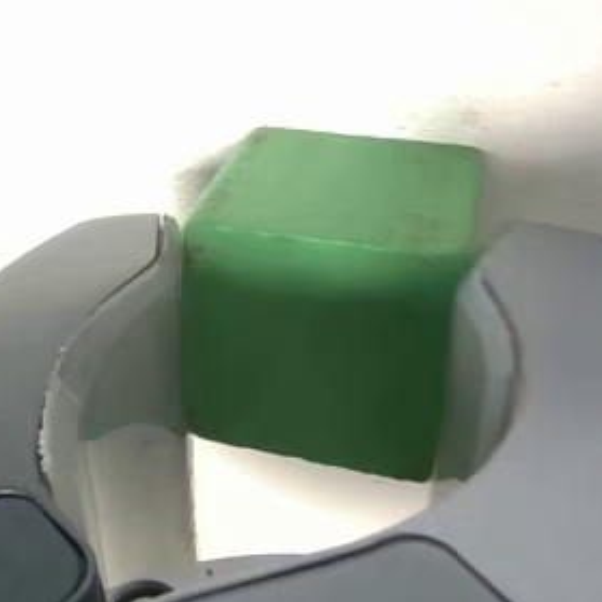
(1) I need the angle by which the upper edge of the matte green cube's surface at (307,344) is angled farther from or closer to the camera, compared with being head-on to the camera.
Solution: closer by 24 degrees
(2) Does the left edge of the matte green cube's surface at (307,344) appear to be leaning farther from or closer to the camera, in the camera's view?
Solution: farther
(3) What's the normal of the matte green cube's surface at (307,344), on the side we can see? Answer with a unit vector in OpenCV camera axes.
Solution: x=-0.20, y=0.36, z=-0.91
